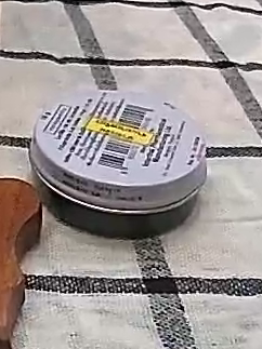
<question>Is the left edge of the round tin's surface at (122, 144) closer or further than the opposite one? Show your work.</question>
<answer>Normal (right, down, forward): (0.11, -0.79, -0.60)
Result: Closer</answer>
